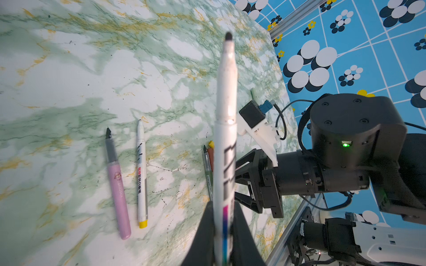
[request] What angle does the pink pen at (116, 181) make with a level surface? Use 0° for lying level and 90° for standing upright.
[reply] 0°
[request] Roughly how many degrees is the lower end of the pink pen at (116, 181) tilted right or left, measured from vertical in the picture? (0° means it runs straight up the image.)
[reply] right by 10°
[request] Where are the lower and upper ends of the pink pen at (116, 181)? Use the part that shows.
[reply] (126, 239) and (107, 128)
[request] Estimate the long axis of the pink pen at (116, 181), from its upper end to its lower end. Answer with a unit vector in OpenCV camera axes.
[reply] x=0.26, y=0.96, z=-0.07
